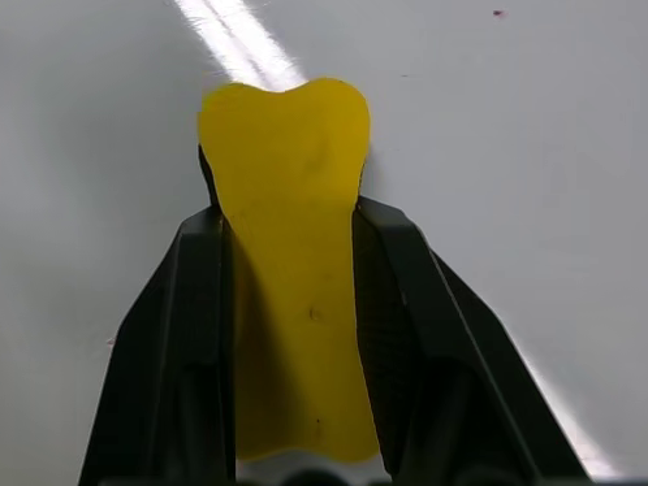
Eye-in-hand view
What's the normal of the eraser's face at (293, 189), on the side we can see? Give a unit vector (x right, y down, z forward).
[0.13, -0.06, -0.99]
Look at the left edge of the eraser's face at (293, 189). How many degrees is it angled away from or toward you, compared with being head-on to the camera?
Toward by 4°
